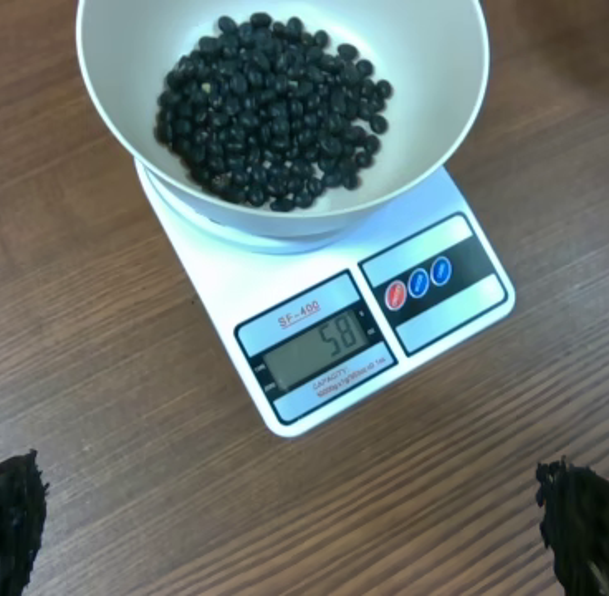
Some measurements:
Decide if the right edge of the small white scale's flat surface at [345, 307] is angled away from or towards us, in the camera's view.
Away.
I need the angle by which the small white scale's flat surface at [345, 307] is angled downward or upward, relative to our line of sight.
Up by 8 degrees.
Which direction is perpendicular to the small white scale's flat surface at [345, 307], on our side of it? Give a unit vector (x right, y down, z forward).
(0.14, -0.15, -0.98)
